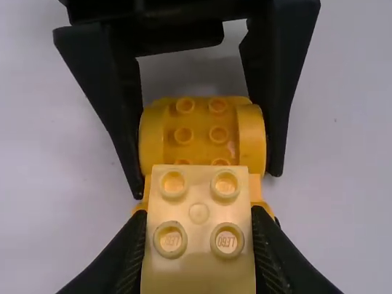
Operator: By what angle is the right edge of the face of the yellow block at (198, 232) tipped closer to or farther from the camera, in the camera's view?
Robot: 0°
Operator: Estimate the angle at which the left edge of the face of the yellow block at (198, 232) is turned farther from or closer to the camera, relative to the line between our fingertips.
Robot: 0°
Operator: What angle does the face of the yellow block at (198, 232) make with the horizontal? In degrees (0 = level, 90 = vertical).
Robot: 3°
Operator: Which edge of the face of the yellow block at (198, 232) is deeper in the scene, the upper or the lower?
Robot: the upper edge
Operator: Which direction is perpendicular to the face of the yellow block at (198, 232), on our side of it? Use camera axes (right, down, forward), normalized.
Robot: [-0.01, -0.41, -0.91]
